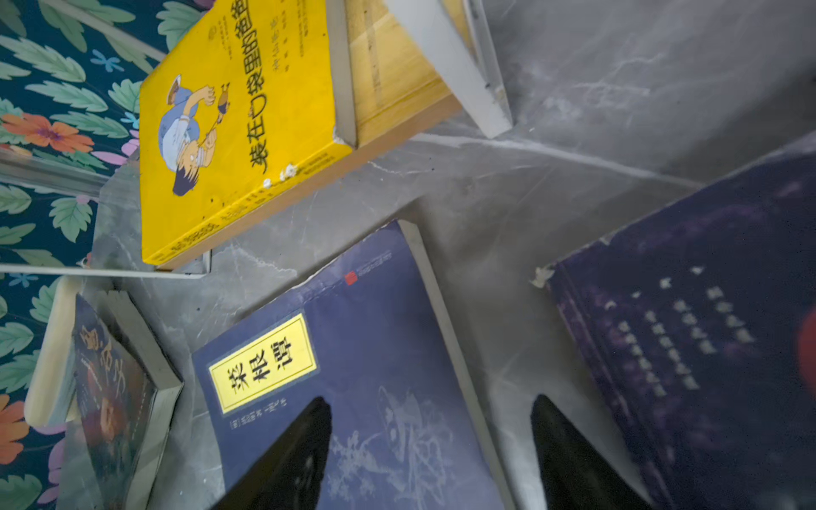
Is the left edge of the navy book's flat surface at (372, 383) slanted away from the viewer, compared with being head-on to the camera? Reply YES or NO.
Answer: YES
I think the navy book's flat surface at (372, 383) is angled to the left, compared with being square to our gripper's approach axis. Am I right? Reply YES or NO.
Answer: YES
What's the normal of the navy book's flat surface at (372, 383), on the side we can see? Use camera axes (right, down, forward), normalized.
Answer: (-0.50, -0.06, -0.86)
